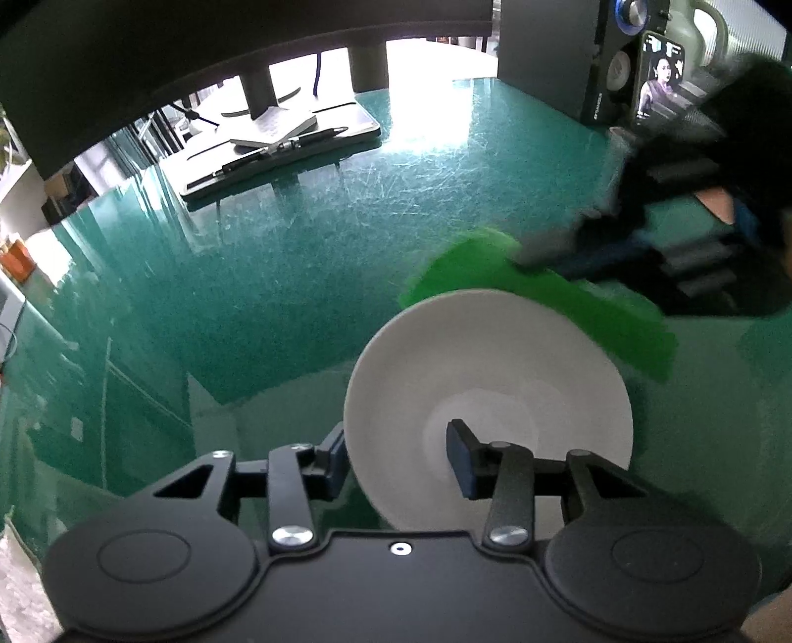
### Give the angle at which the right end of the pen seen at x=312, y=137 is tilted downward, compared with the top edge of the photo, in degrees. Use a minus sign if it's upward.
-16

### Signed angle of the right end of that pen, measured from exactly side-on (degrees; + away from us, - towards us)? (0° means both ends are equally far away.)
6

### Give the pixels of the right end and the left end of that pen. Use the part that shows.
x=348, y=128 and x=277, y=148

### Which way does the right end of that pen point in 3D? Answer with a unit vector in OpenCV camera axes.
x=0.93, y=-0.33, z=0.18

